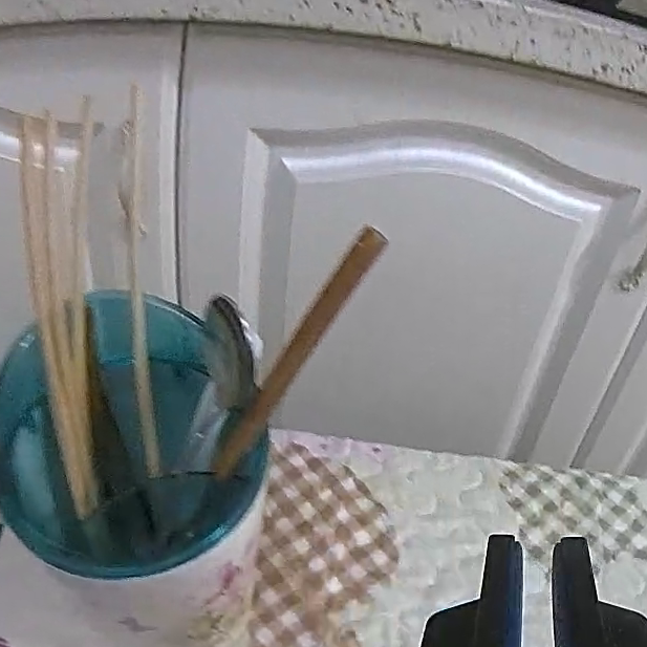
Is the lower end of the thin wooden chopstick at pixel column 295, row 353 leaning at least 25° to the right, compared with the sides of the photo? no
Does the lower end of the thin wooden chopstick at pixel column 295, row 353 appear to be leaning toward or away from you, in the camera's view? away from me
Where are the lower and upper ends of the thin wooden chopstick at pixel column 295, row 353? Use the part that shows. column 217, row 478 and column 379, row 231
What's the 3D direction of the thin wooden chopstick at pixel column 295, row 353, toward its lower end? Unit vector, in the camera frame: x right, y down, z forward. (-0.55, 0.81, 0.21)
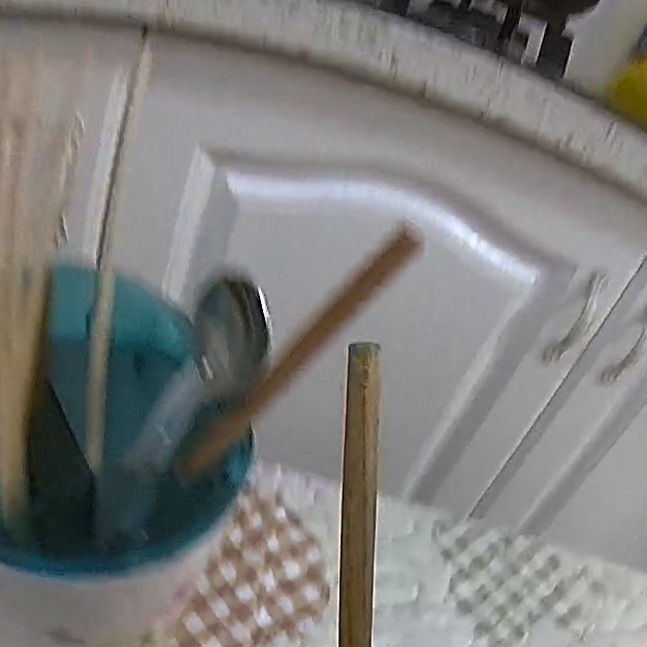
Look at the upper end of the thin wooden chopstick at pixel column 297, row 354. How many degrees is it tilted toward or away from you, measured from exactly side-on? 3° toward me
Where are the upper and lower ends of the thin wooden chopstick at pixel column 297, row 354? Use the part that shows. column 415, row 234 and column 185, row 480
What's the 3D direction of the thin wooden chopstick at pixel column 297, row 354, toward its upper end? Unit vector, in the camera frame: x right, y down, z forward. (0.68, -0.73, 0.01)
